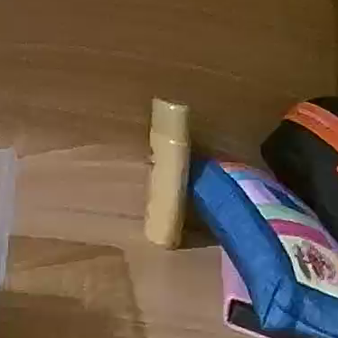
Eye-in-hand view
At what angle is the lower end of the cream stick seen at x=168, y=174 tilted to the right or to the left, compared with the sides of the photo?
3° left

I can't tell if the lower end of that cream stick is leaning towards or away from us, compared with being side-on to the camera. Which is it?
away

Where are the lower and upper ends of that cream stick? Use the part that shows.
x=162, y=248 and x=170, y=100

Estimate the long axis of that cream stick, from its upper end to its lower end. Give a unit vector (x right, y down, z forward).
(-0.13, 0.95, 0.27)

